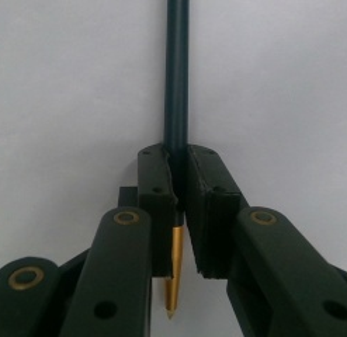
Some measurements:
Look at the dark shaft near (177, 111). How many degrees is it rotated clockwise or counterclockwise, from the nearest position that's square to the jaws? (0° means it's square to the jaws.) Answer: 1° counterclockwise
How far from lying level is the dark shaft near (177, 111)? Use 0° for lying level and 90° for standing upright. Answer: 3°
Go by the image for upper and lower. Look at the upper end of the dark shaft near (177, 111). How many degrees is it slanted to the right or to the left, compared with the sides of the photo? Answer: 0°
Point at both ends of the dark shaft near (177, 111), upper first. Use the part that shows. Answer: (176, 0) and (178, 209)
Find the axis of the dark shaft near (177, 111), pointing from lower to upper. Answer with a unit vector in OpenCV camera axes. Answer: [-0.01, -0.98, -0.18]
